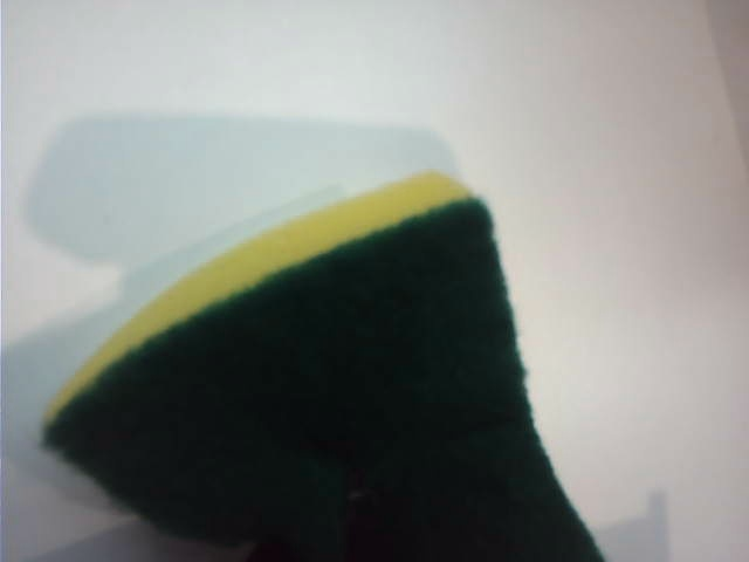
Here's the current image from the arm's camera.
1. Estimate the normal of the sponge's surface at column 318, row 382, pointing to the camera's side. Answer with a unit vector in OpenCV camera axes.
(0.29, 0.07, -0.95)
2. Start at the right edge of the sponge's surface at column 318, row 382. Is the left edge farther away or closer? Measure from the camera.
closer
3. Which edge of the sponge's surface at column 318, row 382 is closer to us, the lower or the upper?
upper
